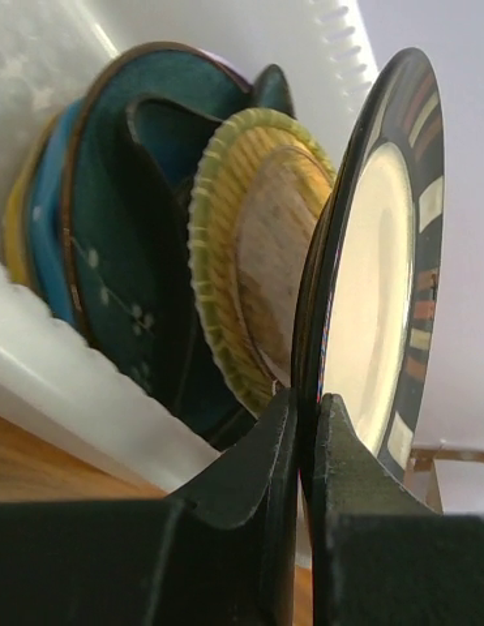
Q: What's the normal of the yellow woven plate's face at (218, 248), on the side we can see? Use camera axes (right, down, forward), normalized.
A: x=0.80, y=-0.12, z=-0.59
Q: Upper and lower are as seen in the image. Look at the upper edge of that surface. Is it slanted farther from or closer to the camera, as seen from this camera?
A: Farther.
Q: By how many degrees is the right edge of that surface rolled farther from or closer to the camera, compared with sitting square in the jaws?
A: 63 degrees farther.
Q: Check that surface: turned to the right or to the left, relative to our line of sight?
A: Right.
